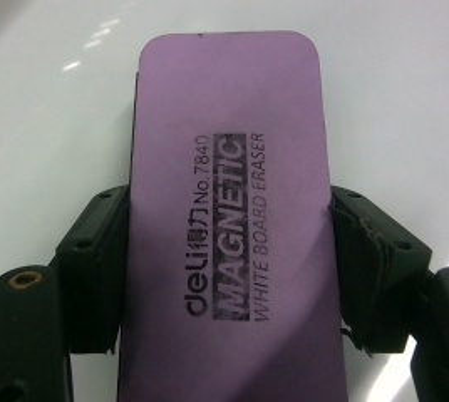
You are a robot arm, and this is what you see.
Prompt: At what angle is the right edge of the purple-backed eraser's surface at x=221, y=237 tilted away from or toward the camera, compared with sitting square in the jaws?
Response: Toward by 3 degrees

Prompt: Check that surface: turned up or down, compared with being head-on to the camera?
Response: Up

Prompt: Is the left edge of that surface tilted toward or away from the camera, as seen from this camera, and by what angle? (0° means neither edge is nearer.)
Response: Toward by 1 degree

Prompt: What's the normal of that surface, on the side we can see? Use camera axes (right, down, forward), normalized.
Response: x=0.03, y=-0.27, z=-0.96

